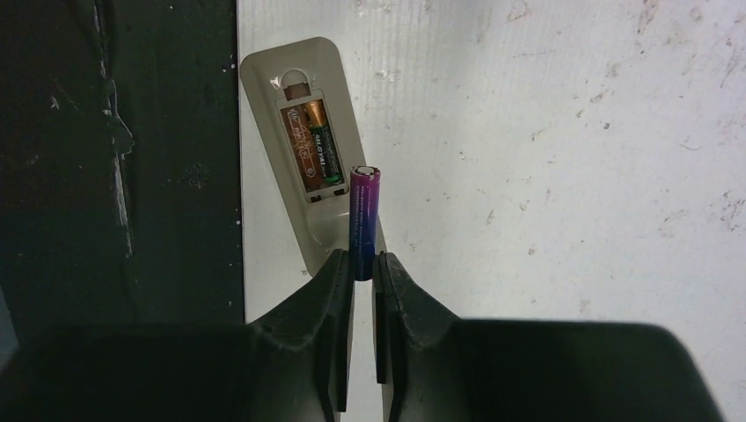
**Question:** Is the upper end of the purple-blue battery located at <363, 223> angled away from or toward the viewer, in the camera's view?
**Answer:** toward

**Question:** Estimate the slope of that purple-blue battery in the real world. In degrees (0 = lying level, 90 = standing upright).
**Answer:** 0°

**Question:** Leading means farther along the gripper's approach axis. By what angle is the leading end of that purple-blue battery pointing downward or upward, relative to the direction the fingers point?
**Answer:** 62° up

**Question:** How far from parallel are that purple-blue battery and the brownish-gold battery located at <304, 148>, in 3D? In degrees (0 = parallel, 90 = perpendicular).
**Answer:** 14°

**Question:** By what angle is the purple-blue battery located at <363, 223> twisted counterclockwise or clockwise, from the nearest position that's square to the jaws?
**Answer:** 1° CW

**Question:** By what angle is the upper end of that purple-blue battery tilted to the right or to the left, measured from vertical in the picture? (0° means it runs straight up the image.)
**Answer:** 1° right

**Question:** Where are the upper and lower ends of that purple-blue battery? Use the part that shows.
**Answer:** <364, 166> and <362, 280>

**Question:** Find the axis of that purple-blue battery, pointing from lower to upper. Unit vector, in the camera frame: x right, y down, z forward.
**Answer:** (0.03, -0.93, -0.37)

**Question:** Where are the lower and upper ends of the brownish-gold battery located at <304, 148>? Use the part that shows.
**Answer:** <316, 189> and <291, 106>

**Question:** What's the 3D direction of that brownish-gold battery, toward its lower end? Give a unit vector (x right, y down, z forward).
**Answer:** (0.22, 0.89, 0.40)

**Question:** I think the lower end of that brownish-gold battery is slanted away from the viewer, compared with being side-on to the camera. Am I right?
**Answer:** yes

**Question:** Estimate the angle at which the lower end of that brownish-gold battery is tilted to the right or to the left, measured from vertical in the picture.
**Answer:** 17° right

